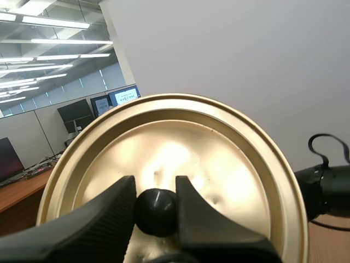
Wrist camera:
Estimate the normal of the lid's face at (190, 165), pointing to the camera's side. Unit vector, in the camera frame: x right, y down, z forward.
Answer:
(-0.18, -0.32, -0.93)
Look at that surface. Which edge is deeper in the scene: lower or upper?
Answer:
the upper edge
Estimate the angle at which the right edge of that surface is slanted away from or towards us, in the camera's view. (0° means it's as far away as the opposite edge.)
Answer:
towards us by 7 deg
